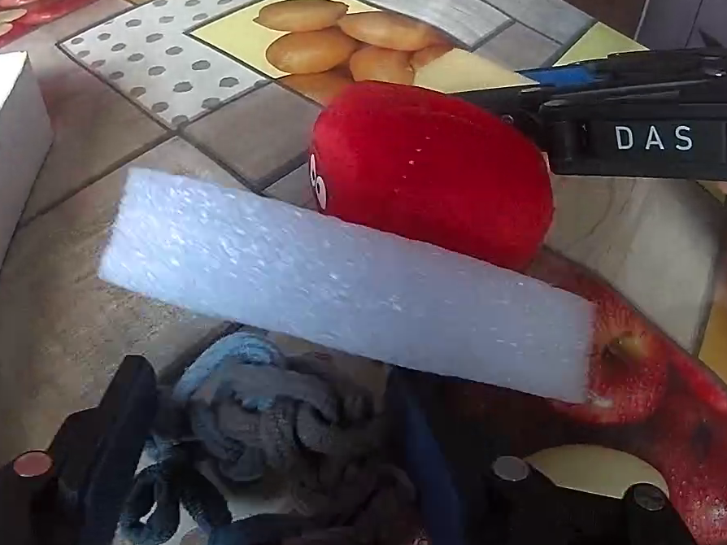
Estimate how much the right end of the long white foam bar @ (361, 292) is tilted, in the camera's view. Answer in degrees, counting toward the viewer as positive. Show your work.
Ends: right (611, 358); left (109, 223)
Axis, left to right (right, down, forward): x=0.97, y=0.26, z=0.02
Result: -2
